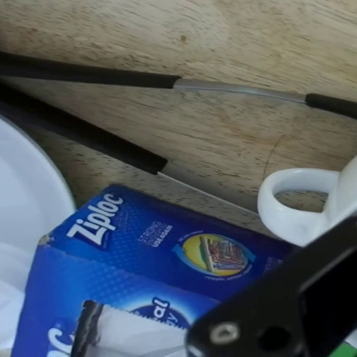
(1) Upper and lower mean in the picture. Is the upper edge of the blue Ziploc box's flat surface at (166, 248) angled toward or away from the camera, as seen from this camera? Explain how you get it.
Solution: Normal (right, down, forward): x=0.25, y=-0.83, z=-0.50
Result: Away from the camera.
